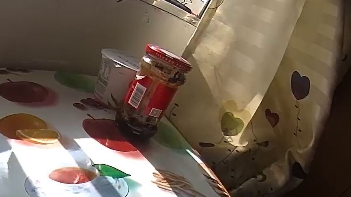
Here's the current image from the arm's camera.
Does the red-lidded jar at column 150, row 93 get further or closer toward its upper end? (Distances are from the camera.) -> Closer
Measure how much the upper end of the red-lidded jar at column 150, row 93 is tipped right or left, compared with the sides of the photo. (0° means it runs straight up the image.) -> Right by 29°
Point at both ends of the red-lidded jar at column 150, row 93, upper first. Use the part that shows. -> column 172, row 52 and column 128, row 134
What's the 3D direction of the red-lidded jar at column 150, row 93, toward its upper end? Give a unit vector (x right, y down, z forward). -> (0.50, -0.83, -0.26)
